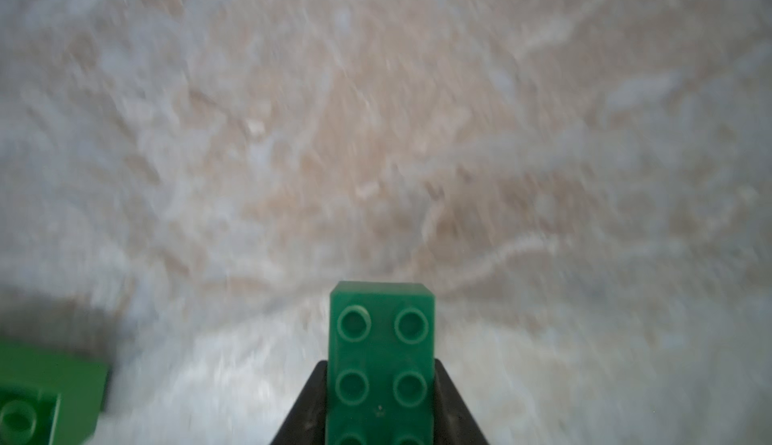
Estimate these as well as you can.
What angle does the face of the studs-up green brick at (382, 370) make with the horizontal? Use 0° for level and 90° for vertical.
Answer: 7 deg
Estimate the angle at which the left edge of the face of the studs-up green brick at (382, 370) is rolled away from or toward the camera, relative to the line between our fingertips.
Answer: toward by 1 deg
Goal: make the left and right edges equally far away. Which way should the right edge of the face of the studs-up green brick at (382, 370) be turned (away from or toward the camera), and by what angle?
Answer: turn it toward the camera by 2 deg
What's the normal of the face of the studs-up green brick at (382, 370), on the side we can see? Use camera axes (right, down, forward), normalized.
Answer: x=0.05, y=-0.04, z=-1.00
